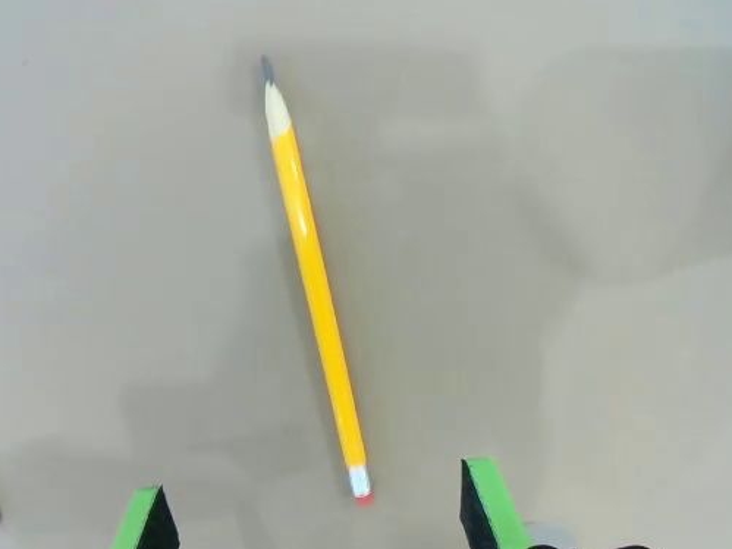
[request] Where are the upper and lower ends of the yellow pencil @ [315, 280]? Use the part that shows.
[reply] [263, 57] and [364, 503]
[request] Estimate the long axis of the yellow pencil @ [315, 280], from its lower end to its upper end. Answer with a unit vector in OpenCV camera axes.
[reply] (-0.19, -0.96, -0.19)
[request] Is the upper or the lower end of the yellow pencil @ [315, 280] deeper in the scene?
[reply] lower
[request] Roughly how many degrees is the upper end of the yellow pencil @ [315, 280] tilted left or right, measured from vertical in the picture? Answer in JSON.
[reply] {"direction": "left", "degrees": 13}
